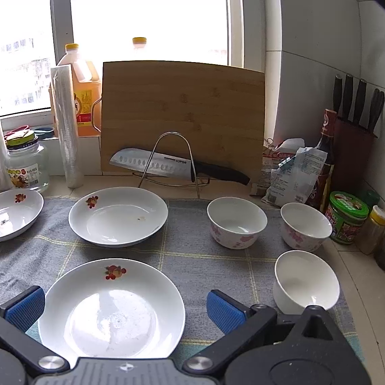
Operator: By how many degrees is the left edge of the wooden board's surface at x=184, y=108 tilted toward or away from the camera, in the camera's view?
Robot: 3° toward
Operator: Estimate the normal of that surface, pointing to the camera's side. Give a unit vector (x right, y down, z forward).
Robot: (0.07, 0.19, -0.98)
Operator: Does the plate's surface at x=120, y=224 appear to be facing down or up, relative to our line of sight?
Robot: Up
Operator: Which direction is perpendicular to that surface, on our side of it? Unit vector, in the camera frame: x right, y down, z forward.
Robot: (0.09, -0.85, -0.52)
